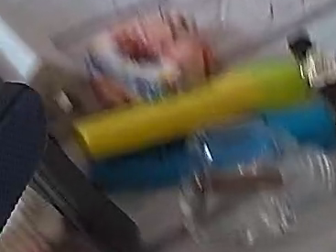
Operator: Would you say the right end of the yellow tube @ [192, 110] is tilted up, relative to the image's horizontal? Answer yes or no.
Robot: yes
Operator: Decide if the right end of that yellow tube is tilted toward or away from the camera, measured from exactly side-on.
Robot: away from the camera
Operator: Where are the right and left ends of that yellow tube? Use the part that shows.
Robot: [304, 69] and [79, 146]
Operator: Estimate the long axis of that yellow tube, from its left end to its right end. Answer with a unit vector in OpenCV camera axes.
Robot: x=0.90, y=-0.32, z=0.29
